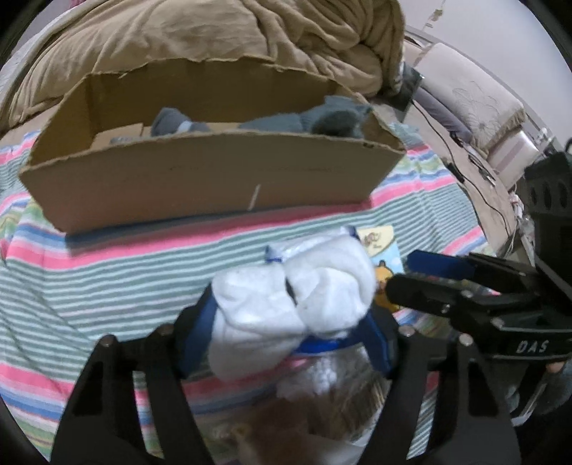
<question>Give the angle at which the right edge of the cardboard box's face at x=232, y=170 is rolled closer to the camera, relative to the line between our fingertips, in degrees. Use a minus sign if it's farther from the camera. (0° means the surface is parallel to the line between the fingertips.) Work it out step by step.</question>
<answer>Normal (right, down, forward): [0.30, 0.87, -0.38]
Line between the fingertips: [1.00, 0.01, 0.02]
Result: -17</answer>
